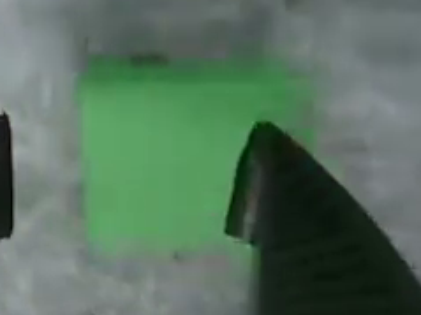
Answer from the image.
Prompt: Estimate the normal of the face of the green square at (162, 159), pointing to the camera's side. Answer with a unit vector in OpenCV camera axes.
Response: (0.12, 0.57, -0.82)

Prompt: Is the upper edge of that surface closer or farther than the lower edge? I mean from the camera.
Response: Closer

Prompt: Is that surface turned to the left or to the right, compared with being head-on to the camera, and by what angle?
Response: 5 degrees right

